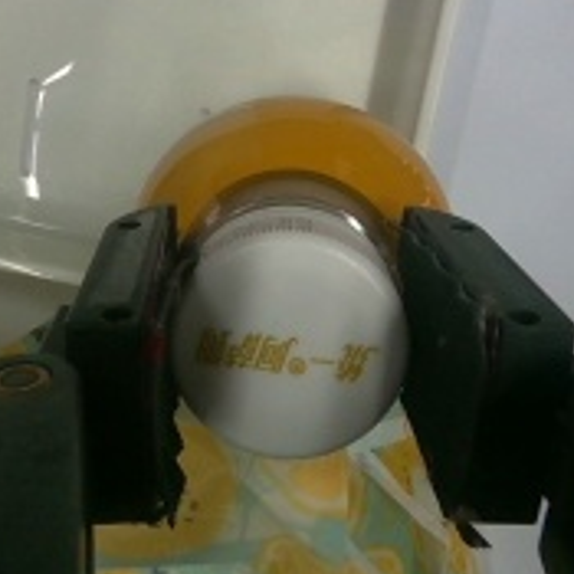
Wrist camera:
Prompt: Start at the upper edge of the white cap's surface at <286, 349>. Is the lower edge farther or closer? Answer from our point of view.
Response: farther

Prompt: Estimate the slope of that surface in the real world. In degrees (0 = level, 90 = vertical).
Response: 3°

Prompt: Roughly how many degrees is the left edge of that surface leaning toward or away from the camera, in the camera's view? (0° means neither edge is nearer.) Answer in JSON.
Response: {"direction": "toward", "degrees": 2}

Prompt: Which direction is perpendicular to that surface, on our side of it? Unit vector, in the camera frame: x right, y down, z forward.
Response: [0.03, 0.25, -0.97]

